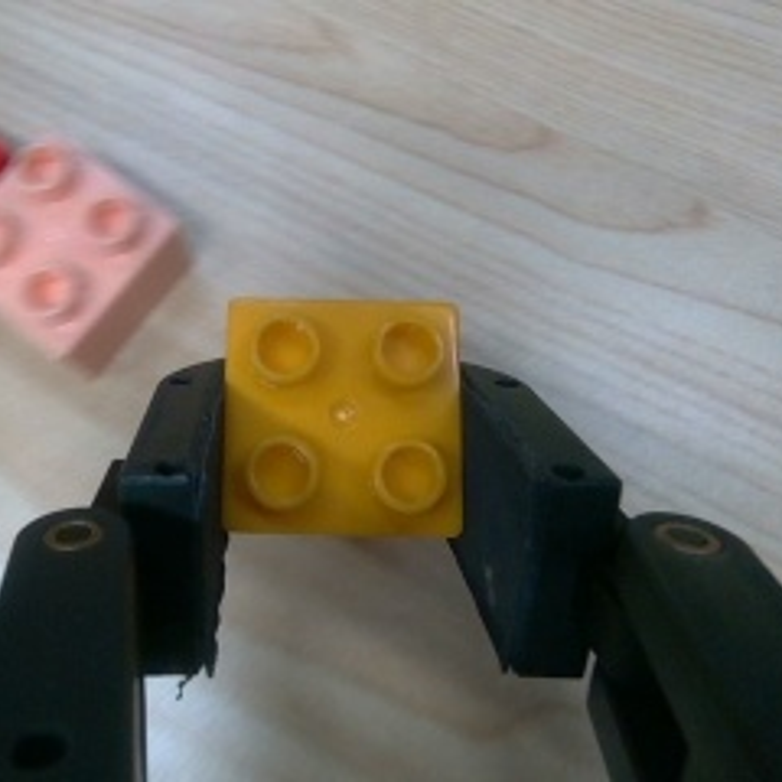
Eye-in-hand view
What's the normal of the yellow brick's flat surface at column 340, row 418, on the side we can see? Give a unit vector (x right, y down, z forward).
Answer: [0.15, -0.04, -0.99]
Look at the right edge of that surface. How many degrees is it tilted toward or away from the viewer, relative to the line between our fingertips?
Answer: 2° toward the viewer
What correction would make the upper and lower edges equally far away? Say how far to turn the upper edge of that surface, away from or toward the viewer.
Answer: 0°
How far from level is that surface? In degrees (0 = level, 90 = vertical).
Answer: 9°
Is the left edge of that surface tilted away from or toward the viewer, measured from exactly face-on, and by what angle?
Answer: 5° toward the viewer
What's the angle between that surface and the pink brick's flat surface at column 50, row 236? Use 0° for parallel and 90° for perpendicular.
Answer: 7°
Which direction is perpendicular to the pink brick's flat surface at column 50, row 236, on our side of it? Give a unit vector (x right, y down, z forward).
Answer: [0.14, -0.16, -0.98]
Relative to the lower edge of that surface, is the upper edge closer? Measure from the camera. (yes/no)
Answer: no
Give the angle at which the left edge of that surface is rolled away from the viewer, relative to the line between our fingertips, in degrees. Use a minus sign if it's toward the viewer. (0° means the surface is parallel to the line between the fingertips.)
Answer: 2
